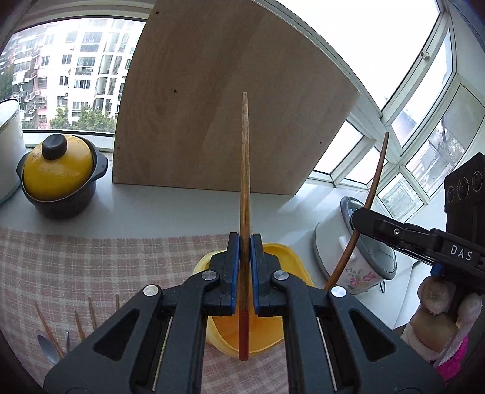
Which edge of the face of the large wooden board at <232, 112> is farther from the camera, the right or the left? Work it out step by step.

Normal (right, down, forward): [0.40, 0.69, -0.61]
Result: The right edge.

